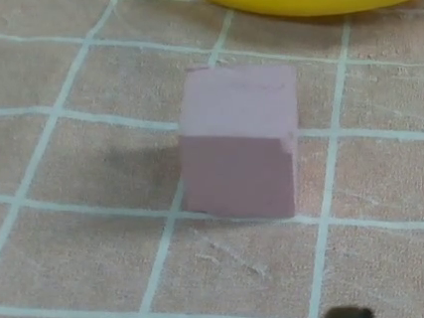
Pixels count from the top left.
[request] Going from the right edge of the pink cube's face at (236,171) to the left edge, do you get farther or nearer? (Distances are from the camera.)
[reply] farther
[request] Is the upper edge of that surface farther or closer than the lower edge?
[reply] closer
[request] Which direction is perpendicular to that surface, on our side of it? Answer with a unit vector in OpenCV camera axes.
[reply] (-0.16, 0.70, -0.69)
